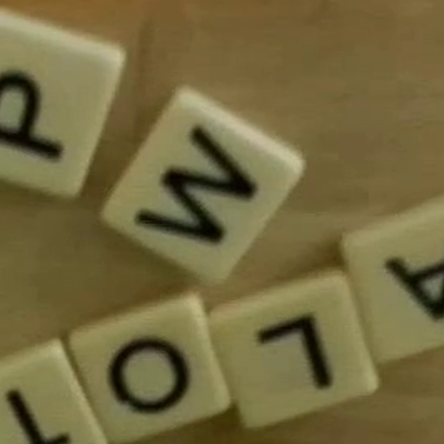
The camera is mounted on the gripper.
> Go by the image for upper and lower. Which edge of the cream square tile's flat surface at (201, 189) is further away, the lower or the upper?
lower
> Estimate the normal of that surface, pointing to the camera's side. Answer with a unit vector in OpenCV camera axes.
[0.08, 0.34, -0.94]
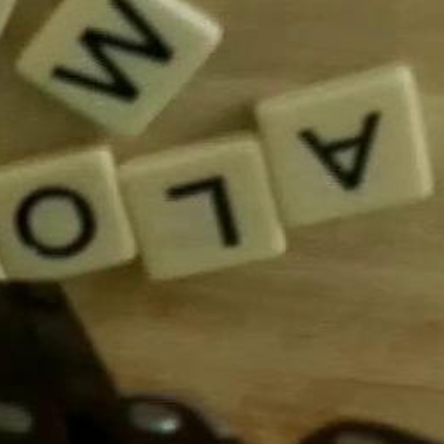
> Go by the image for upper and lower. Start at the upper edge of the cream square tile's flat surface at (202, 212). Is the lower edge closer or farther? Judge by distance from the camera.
farther
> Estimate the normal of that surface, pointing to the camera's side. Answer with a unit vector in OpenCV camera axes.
[0.03, 0.50, -0.87]
